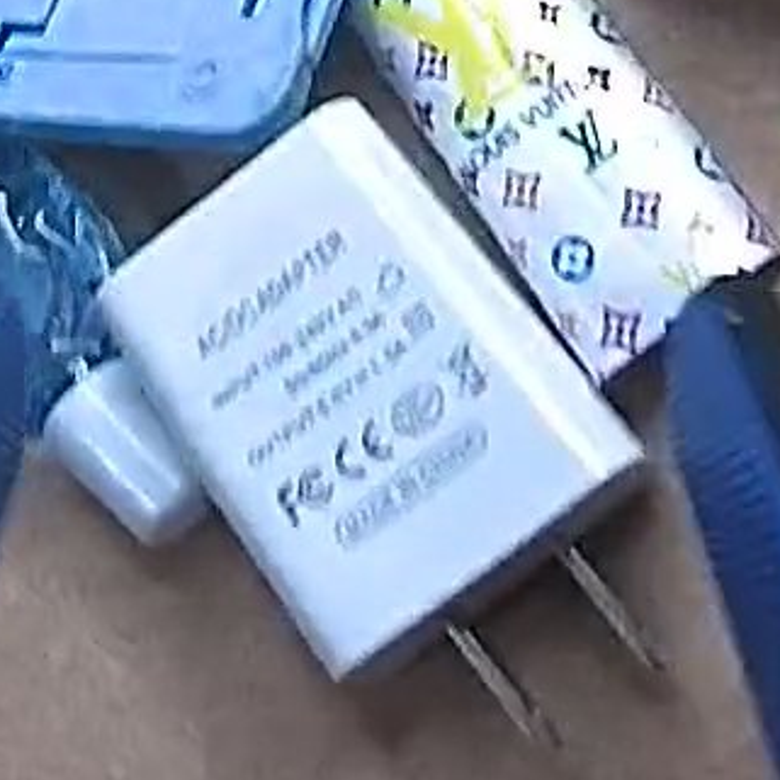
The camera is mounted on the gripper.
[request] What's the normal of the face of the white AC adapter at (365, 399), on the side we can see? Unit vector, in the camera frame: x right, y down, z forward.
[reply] x=-0.28, y=-0.14, z=-0.95
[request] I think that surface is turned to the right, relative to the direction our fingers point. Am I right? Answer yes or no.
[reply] No.
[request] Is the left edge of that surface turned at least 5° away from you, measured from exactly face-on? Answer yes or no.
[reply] Yes.
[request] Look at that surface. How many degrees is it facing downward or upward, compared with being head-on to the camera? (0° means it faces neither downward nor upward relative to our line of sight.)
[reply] 8° upward.
